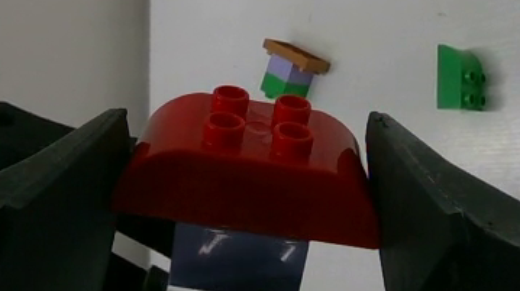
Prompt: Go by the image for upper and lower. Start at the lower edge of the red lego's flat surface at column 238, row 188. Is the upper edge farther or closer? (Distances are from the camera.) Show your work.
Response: Normal (right, down, forward): [-0.04, 0.36, -0.93]
Result: closer

